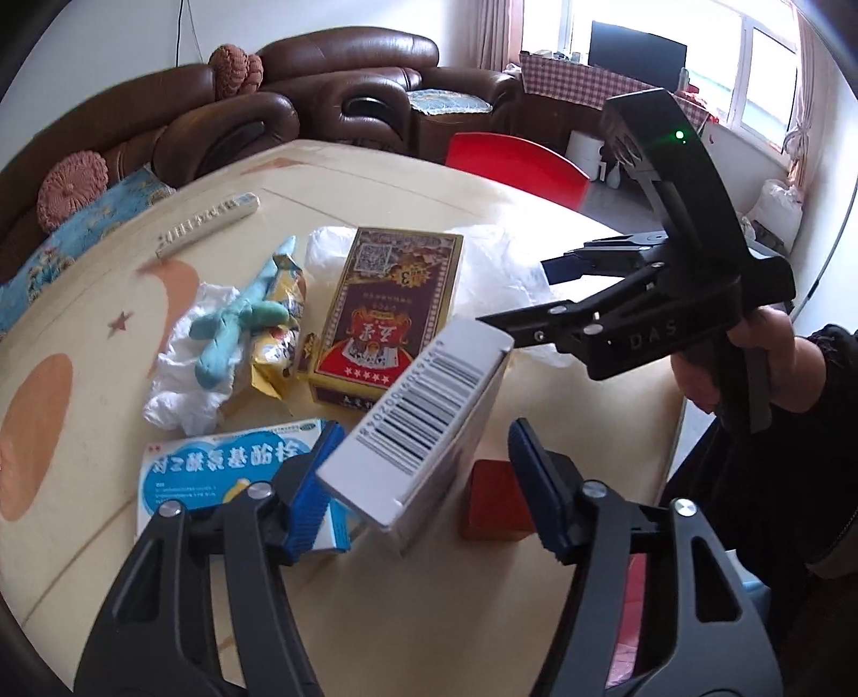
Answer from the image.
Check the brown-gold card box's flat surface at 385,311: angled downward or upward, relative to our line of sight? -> upward
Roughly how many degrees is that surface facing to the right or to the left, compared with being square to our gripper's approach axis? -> to the left by 8°
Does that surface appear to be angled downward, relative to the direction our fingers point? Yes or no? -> no
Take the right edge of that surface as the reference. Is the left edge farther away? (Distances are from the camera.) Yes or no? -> yes
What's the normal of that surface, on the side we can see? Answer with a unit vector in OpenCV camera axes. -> x=-0.11, y=-0.27, z=-0.96
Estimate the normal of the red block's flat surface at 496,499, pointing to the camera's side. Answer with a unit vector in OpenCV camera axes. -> x=0.04, y=-0.62, z=-0.79
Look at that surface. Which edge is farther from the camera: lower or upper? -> the upper edge
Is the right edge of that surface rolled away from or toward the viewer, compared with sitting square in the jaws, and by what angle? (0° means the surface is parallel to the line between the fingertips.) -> away from the viewer by 1°
